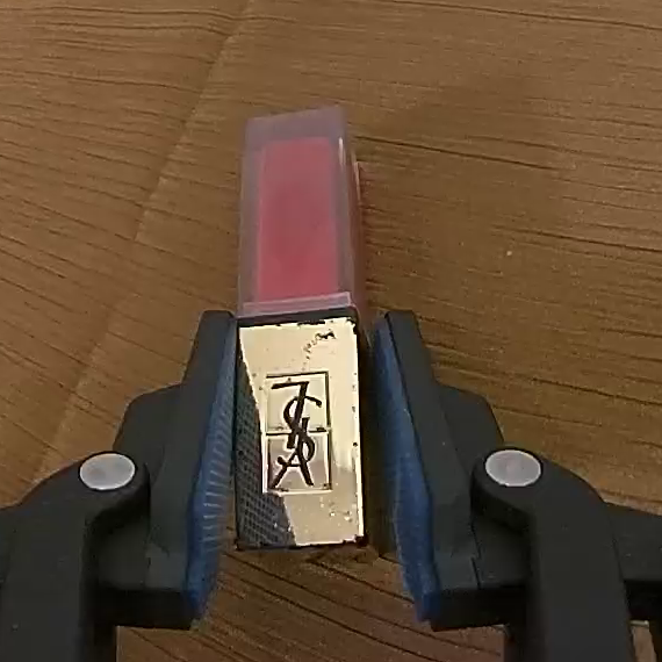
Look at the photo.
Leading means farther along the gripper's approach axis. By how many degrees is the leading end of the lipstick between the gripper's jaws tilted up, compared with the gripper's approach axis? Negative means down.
36
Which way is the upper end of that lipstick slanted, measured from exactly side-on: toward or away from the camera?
away
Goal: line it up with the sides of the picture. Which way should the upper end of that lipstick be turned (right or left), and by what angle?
0 degrees
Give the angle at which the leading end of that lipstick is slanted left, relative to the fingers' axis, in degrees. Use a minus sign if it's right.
0
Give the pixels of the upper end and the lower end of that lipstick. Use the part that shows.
[300, 107] and [301, 548]
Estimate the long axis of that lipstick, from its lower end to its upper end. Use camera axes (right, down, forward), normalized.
[-0.02, -0.91, 0.42]
